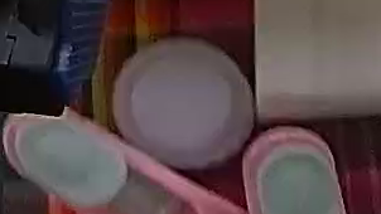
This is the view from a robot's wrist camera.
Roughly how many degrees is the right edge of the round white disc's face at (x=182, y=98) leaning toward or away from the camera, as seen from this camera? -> 7° toward
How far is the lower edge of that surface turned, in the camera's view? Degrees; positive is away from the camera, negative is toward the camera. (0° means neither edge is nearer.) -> -3
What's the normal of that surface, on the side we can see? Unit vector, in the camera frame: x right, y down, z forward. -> x=-0.12, y=-0.04, z=-0.99
